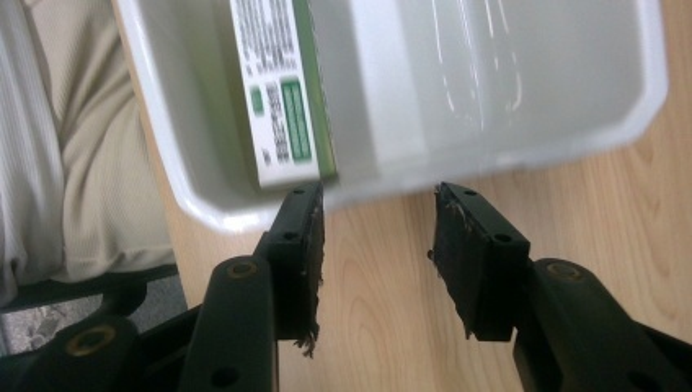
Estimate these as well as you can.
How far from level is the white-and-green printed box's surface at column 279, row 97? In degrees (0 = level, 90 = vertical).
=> 0 degrees
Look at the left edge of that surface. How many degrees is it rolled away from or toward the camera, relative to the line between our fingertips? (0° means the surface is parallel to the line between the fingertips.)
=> 1 degree away from the camera
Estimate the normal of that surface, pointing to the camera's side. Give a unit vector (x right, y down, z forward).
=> (-0.01, 0.10, -1.00)
